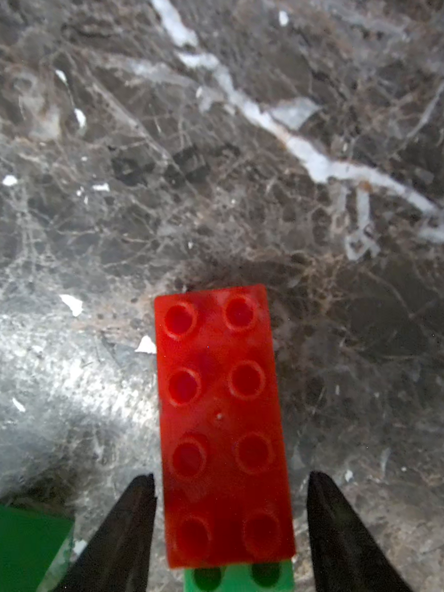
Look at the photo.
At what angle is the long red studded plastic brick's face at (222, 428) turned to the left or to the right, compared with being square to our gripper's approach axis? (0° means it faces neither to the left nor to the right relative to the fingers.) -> 2° left
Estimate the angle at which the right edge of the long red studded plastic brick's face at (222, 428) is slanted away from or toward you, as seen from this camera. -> 2° toward
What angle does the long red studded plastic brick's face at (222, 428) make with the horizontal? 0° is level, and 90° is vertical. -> 18°
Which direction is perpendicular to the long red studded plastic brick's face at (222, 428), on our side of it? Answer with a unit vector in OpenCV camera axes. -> x=-0.04, y=-0.14, z=-0.99
